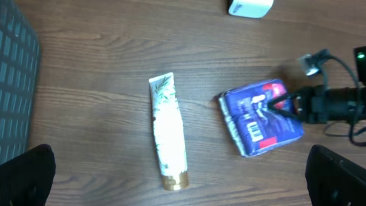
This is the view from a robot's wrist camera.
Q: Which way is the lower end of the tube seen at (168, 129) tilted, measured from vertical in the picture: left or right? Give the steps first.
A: Ends: lower (177, 190); upper (160, 74)
Result: right
